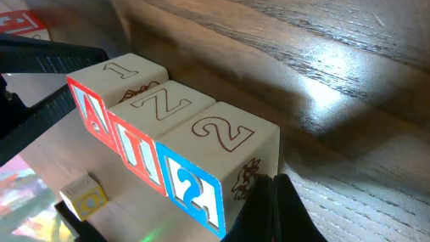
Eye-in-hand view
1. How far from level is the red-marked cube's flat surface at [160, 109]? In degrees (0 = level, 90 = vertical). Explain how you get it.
Normal (right, down, forward): (-0.08, -0.79, -0.61)
Up: (-0.69, 0.47, -0.54)
Result: 89°
